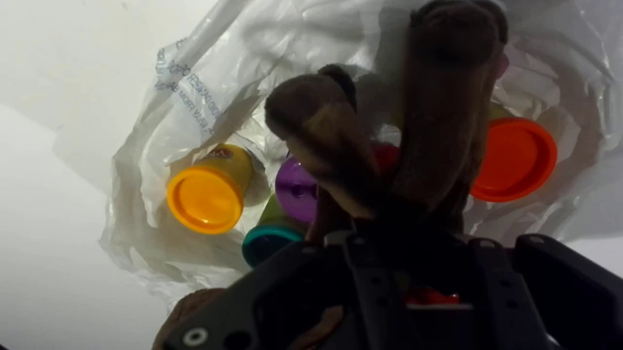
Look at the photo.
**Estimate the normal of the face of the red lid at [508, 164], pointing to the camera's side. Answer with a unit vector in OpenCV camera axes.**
(-0.04, 0.52, -0.85)

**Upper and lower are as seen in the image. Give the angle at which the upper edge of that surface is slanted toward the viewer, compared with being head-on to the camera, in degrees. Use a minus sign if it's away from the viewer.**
33

